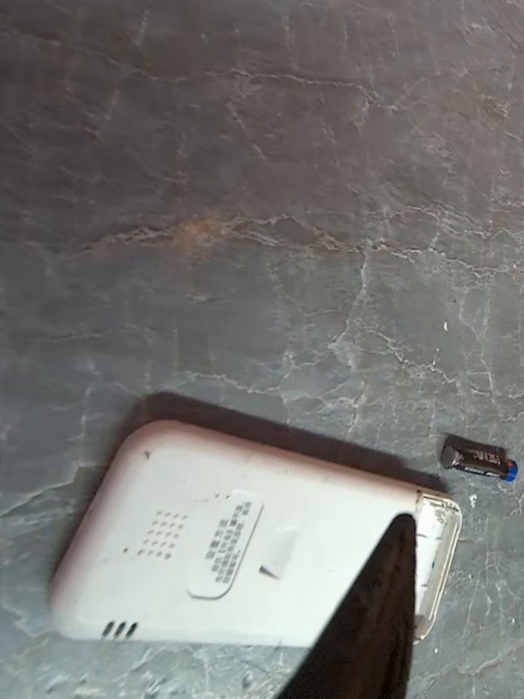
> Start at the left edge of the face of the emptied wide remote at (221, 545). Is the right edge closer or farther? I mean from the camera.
Farther.
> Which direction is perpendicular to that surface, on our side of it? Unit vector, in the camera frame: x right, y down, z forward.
x=0.27, y=0.05, z=-0.96
